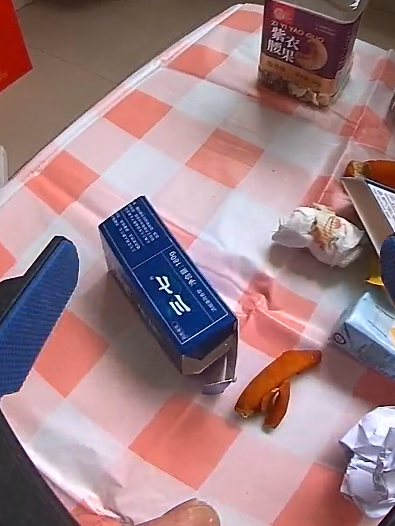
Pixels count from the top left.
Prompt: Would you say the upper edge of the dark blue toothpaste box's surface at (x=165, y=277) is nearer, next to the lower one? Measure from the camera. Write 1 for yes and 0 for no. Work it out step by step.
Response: Normal (right, down, forward): [-0.07, -0.39, -0.92]
Result: 0

